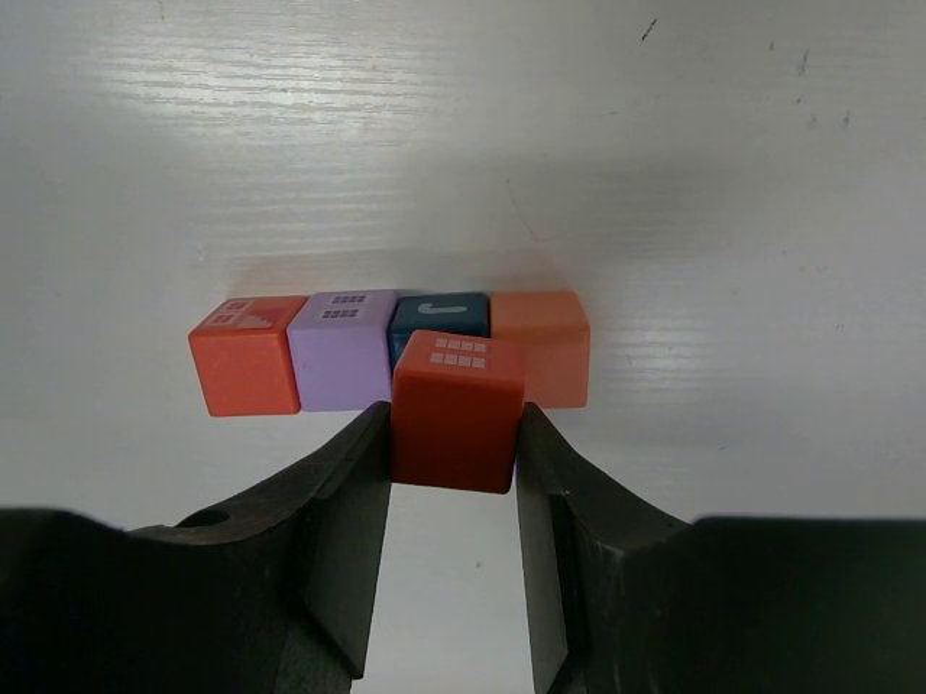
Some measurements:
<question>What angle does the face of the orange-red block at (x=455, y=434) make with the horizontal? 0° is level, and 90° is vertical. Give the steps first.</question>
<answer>Normal (right, down, forward): x=-0.05, y=0.40, z=-0.91
Up: x=-0.02, y=0.43, z=-0.90
Result: 2 degrees</answer>
